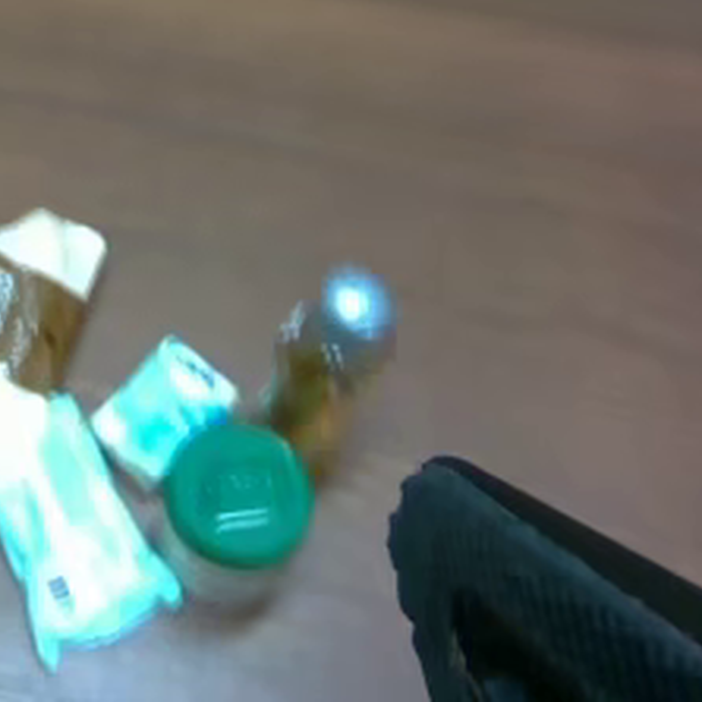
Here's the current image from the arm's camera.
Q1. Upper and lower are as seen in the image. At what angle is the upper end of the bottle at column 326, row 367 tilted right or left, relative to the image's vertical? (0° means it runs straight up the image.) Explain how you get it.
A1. Ends: upper column 367, row 272; lower column 285, row 462
Result: right by 23 deg

